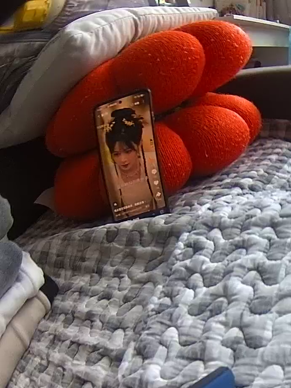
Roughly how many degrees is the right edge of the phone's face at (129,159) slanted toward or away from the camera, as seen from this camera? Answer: Toward the camera by 16 deg.
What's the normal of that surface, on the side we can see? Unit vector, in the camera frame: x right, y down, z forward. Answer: (-0.22, 0.16, -0.96)
